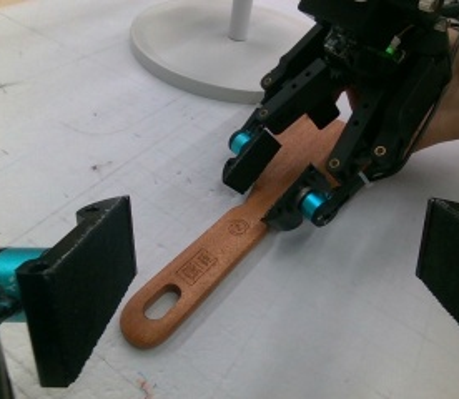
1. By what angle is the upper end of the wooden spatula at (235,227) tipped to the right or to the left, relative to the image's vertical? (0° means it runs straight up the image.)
right by 40°
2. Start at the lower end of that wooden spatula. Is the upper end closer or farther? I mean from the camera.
farther
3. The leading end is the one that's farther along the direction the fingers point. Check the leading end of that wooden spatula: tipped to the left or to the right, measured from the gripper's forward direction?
right
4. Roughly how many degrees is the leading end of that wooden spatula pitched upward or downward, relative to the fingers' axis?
up by 24°
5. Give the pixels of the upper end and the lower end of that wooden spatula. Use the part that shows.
(330,114) and (135,347)
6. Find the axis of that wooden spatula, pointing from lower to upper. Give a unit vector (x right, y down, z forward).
[0.53, -0.58, 0.62]
